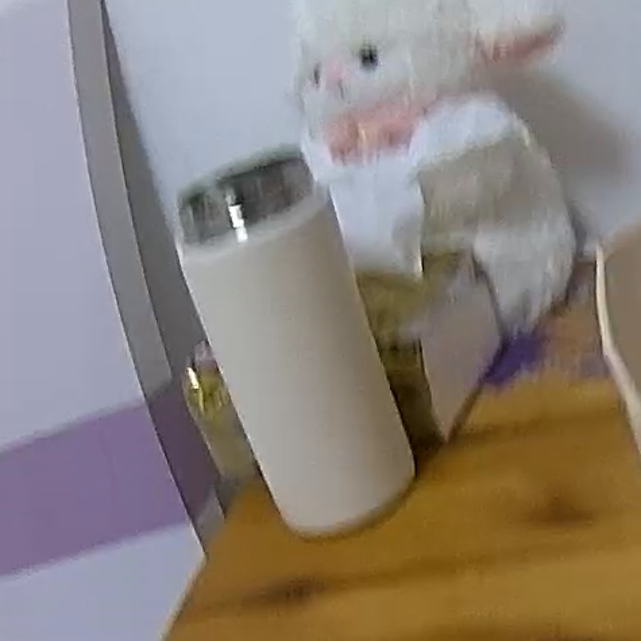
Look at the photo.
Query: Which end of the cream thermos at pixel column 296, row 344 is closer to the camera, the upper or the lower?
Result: Upper
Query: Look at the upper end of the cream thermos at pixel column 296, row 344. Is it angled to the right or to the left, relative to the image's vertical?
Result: Left
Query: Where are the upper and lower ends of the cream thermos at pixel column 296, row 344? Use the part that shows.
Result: column 242, row 161 and column 359, row 525
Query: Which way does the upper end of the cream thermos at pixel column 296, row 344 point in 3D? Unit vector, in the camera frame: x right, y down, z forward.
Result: x=-0.31, y=-0.90, z=-0.30
